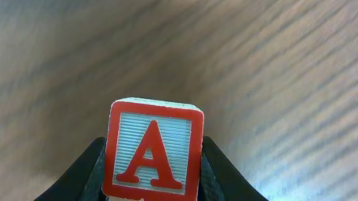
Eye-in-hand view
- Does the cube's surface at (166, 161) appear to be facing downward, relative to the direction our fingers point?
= no
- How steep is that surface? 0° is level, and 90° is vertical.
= 5 deg
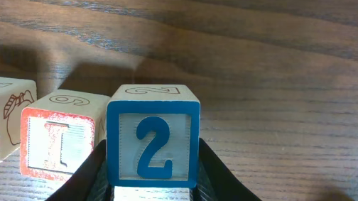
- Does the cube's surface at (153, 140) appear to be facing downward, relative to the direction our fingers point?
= no
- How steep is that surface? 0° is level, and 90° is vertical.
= 8 deg
